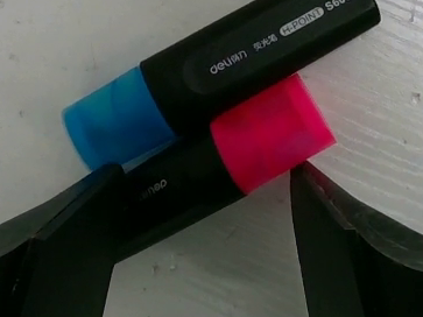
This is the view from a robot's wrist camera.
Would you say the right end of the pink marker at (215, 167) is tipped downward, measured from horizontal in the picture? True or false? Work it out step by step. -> Ends: right (318, 105); left (109, 232)
Result: False
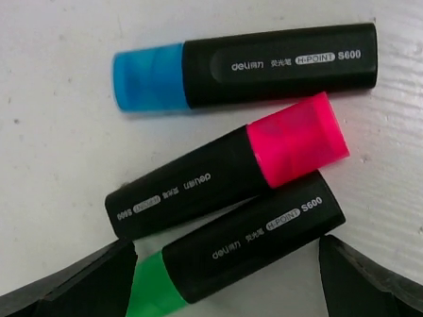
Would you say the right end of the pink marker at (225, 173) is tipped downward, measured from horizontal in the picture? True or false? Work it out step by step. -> Ends: right (339, 124); left (111, 222)
Result: False
